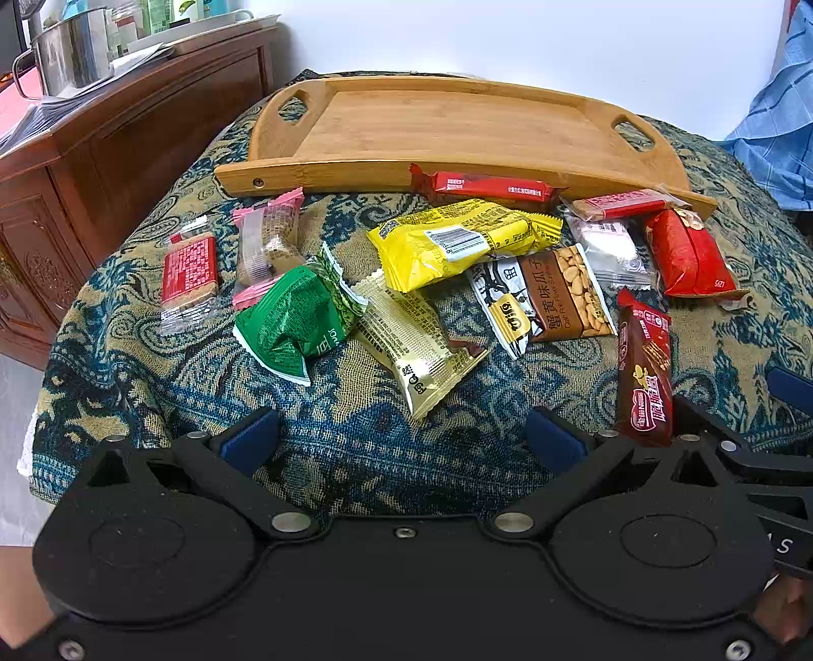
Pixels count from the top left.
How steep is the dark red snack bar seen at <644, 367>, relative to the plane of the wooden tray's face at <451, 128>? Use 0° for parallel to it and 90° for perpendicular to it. 5°.
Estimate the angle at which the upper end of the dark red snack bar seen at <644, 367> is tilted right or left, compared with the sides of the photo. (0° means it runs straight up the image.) 0°.
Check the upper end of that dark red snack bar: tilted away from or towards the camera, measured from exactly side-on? Away from the camera.
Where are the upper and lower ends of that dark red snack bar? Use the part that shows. <640, 286> and <640, 447>
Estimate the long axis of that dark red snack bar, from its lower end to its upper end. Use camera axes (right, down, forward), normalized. (0.34, -0.78, 0.52)
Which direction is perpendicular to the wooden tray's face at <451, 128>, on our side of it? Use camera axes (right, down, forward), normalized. (0.01, -0.63, -0.78)
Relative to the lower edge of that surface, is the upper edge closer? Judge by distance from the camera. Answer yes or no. No.
